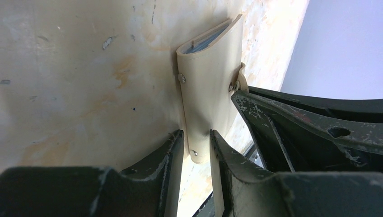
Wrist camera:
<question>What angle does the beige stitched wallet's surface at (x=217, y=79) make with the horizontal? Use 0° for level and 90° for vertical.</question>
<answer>2 deg.</answer>
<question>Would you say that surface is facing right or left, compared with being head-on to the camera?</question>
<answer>Right.</answer>
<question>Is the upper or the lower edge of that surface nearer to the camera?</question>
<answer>Upper.</answer>
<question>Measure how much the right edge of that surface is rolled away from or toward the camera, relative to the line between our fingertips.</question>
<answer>54 deg away.</answer>
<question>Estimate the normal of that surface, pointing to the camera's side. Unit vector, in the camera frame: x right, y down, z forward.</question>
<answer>(0.80, 0.34, -0.50)</answer>
